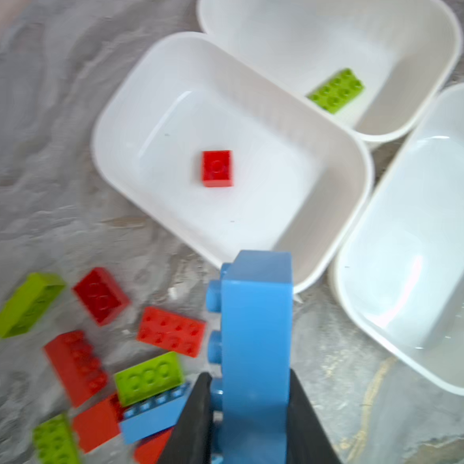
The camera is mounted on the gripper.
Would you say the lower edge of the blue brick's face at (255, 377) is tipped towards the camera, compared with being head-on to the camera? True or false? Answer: False.
